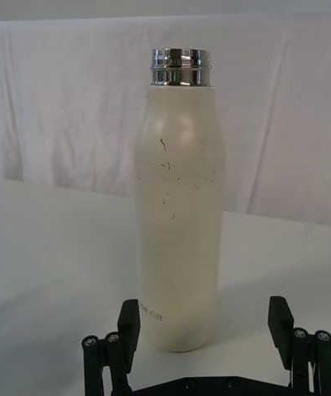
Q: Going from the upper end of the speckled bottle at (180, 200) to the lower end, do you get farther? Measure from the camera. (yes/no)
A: yes
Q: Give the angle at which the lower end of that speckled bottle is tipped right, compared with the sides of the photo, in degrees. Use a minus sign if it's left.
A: 0
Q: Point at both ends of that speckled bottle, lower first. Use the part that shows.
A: (180, 351) and (180, 49)
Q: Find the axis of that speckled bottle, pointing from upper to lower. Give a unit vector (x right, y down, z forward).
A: [0.02, 0.96, 0.29]
